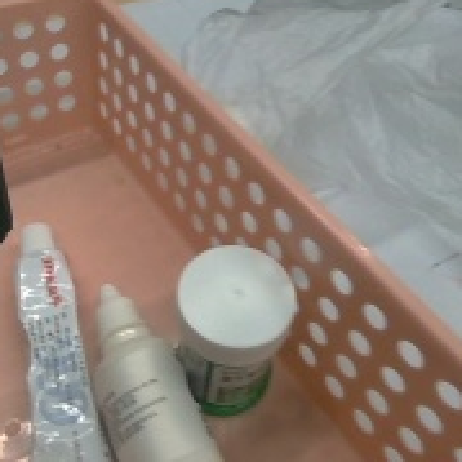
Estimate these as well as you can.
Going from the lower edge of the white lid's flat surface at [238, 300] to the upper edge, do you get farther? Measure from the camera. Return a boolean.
True
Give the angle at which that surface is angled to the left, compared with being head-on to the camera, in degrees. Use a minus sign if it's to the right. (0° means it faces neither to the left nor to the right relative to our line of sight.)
-7
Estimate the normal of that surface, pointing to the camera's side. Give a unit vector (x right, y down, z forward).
[0.09, -0.60, -0.80]
